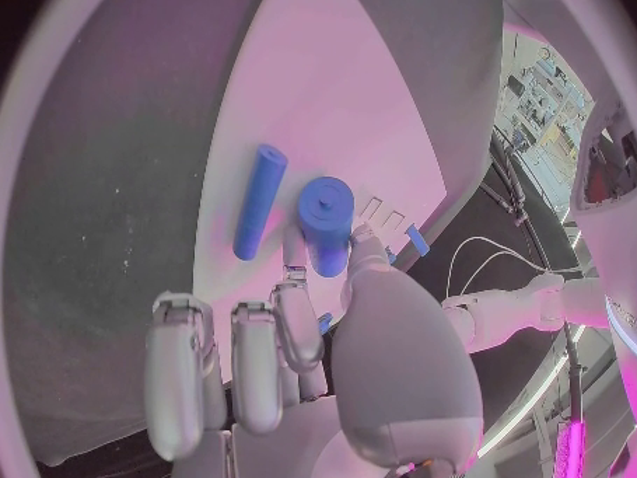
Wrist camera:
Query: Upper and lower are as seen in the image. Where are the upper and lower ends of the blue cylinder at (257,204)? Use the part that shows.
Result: (275,148) and (242,259)
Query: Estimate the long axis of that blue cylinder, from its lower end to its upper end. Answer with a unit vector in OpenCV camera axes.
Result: [0.48, -0.73, -0.49]
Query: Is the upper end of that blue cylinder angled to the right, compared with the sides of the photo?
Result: yes
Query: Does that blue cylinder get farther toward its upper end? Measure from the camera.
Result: no
